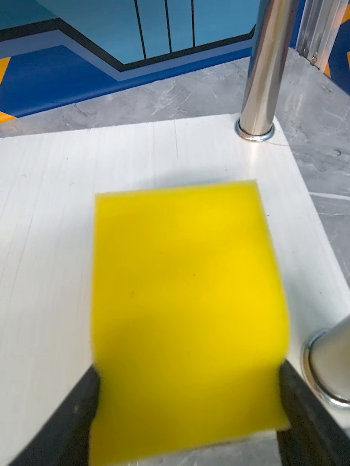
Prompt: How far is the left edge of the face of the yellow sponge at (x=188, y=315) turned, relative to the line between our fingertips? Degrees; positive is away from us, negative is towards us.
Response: -2

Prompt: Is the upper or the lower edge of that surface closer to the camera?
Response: Lower.

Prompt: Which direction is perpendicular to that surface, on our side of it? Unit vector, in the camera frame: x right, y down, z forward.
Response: [-0.02, -0.48, -0.88]

